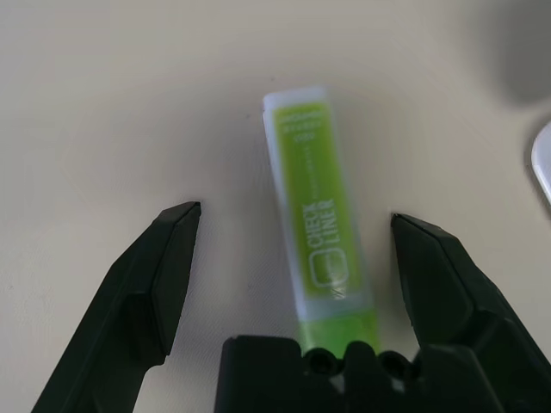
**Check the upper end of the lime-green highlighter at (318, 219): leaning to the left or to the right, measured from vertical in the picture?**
to the left

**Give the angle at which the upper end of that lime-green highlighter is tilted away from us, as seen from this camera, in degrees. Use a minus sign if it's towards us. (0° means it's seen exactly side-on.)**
2

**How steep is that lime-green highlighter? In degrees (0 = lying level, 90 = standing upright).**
1°

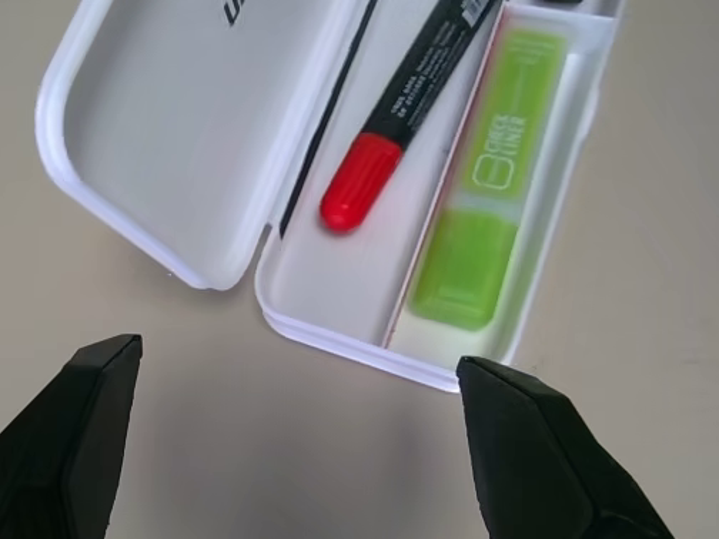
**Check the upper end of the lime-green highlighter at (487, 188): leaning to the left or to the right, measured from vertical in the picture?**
to the right

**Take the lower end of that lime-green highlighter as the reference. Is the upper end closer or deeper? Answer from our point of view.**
deeper

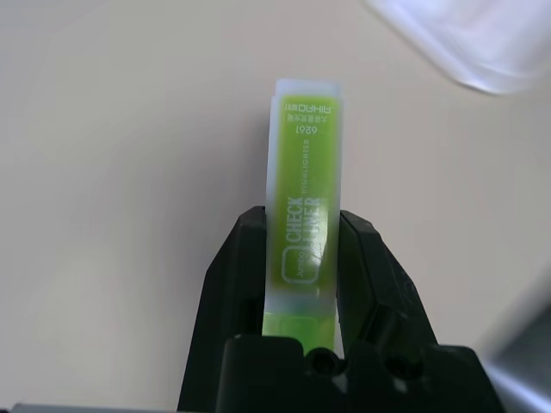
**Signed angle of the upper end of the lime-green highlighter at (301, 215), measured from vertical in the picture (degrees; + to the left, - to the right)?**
-2

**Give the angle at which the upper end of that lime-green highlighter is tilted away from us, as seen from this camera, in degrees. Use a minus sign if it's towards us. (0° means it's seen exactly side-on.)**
5

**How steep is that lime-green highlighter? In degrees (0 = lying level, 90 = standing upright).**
3°

